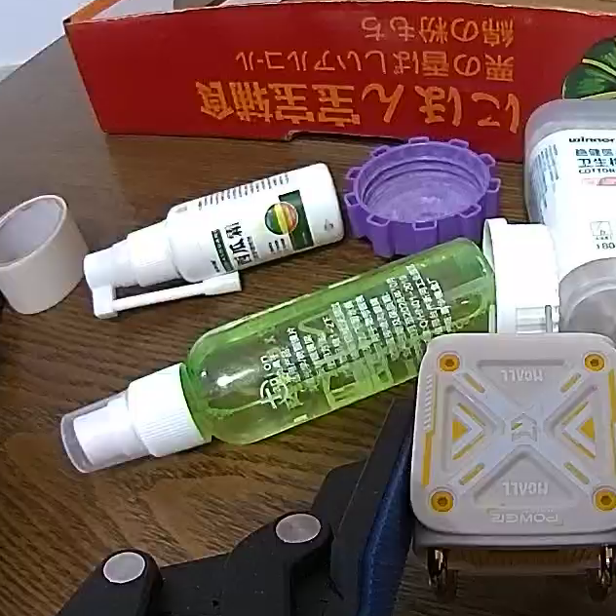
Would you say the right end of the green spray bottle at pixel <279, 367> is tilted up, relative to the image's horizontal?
yes

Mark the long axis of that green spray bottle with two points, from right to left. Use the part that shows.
<493, 272> and <69, 459>

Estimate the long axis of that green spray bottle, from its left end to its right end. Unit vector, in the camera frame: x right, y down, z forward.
[0.92, -0.40, -0.04]

